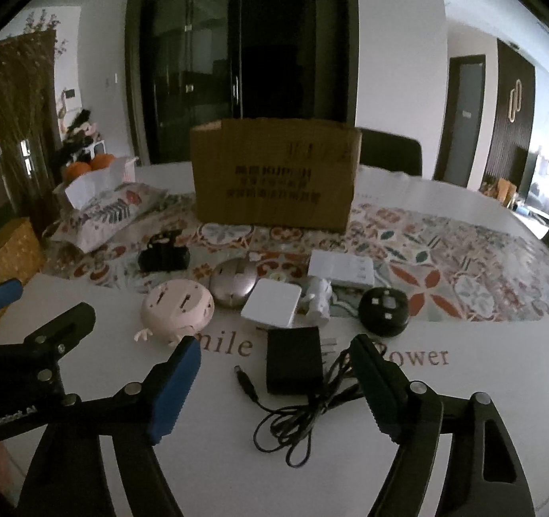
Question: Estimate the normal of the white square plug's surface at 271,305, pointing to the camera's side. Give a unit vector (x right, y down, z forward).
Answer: (0.00, -0.79, -0.61)

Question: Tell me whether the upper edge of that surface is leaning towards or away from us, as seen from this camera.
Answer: Away from us.

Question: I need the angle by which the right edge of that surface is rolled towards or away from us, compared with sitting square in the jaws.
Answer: 0 degrees.

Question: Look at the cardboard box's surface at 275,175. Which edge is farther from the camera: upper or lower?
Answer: The lower edge.

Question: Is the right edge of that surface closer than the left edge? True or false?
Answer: True.

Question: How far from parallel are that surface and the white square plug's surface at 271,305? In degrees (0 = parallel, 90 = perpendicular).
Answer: 89 degrees.

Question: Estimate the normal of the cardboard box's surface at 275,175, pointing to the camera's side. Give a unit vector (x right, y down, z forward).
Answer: (-0.17, 0.61, -0.77)

